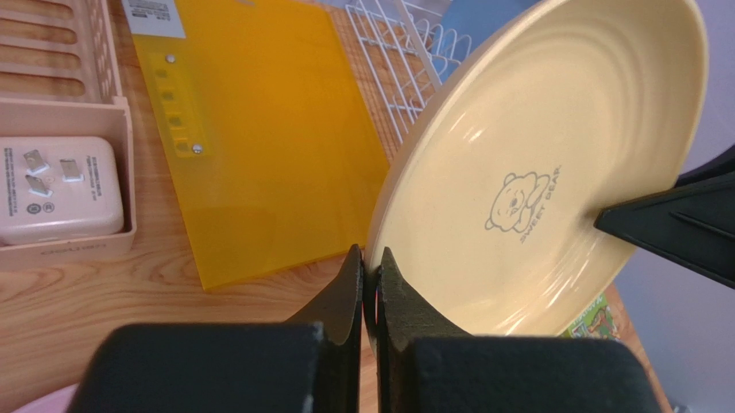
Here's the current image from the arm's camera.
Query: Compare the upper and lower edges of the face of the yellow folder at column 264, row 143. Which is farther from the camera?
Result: upper
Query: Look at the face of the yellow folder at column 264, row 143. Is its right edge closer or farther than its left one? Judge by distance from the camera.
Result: farther
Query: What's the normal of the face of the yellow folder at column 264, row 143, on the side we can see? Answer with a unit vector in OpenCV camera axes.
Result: [0.61, -0.37, -0.70]
